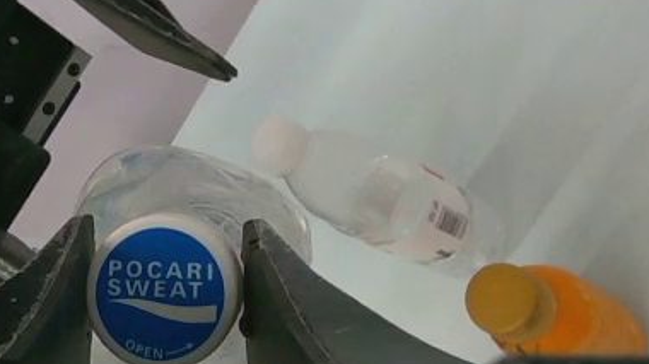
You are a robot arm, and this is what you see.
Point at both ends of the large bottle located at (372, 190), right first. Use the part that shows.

(501, 252) and (255, 135)

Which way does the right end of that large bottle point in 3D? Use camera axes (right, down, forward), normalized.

[0.76, 0.36, 0.55]

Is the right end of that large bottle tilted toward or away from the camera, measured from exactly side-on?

Away from the camera

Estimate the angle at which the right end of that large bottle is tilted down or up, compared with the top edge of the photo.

Down by 25°

